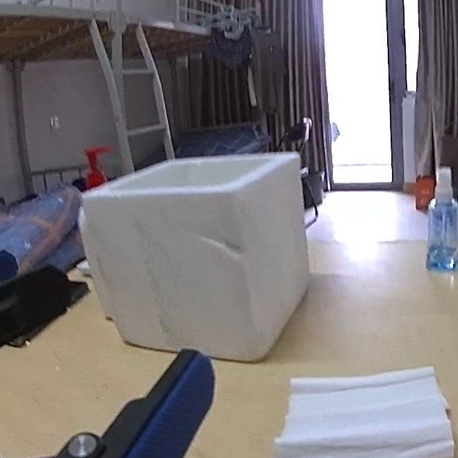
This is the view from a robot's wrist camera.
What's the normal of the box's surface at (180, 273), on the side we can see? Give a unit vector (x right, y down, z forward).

x=-0.42, y=0.33, z=-0.84

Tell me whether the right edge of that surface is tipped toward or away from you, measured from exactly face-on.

Toward.

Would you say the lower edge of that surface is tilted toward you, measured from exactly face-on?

No.

